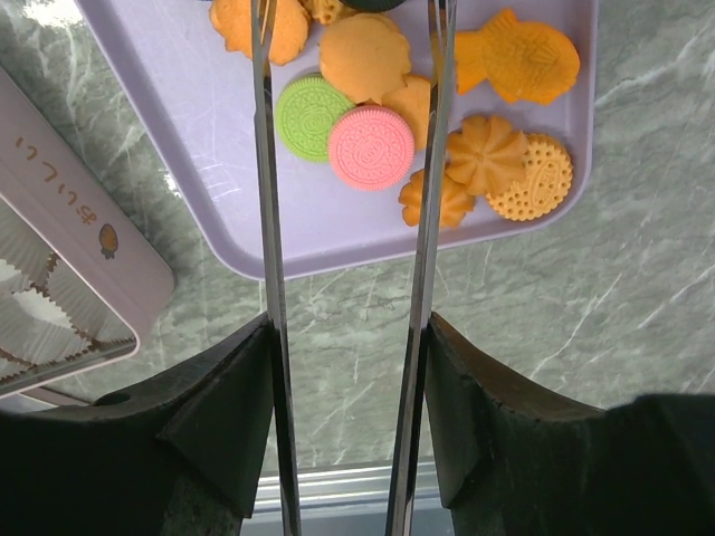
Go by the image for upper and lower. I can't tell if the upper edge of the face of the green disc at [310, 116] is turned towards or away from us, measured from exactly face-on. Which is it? towards us
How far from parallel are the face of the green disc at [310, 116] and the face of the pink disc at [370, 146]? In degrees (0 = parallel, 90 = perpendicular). 2°
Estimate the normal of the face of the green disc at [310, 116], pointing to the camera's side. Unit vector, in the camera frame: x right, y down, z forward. x=-0.07, y=0.60, z=-0.80
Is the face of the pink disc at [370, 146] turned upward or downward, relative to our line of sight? downward
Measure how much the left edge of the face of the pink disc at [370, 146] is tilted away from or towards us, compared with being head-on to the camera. away from us by 1°
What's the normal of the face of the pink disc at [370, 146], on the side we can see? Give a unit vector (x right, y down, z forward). x=-0.04, y=0.61, z=-0.79
